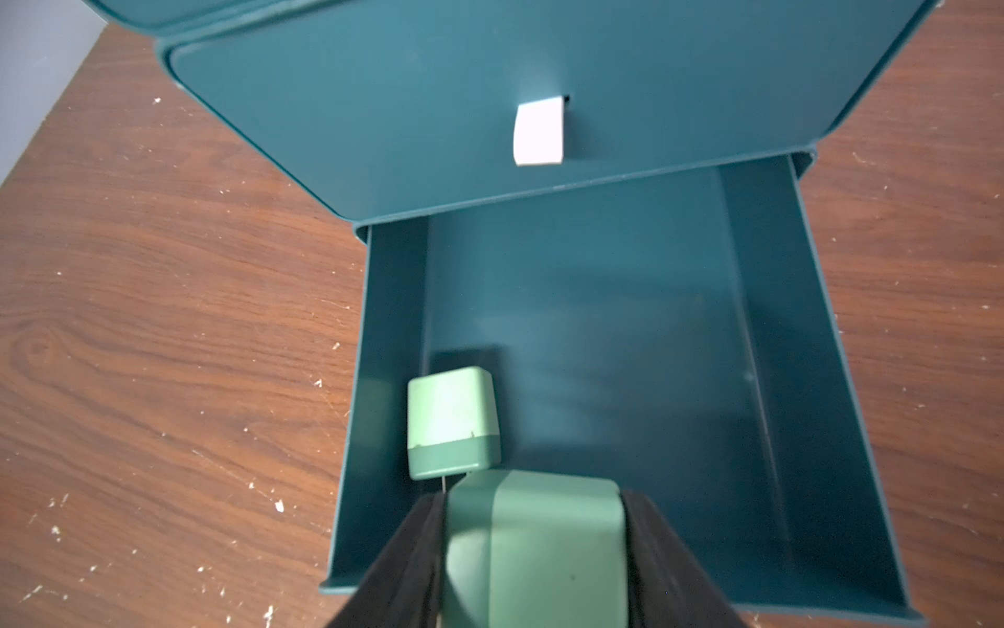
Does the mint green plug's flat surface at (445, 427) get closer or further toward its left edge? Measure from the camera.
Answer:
Further.
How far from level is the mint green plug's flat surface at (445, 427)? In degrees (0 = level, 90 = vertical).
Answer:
3°.
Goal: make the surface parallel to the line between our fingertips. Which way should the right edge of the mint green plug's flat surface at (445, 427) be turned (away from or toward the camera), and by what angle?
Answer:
Turn it 9° away from the camera.
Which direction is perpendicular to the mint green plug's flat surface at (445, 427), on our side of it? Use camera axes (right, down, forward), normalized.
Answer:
x=-0.19, y=-0.30, z=-0.93
